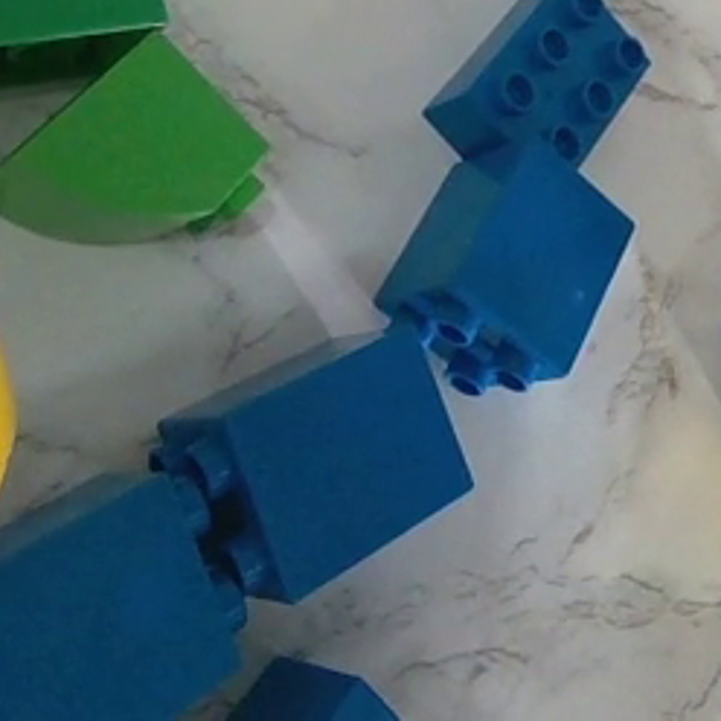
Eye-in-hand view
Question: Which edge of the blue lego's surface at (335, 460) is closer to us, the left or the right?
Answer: The left edge

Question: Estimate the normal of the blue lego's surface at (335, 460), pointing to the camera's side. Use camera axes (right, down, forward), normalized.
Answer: (0.47, -0.06, -0.88)

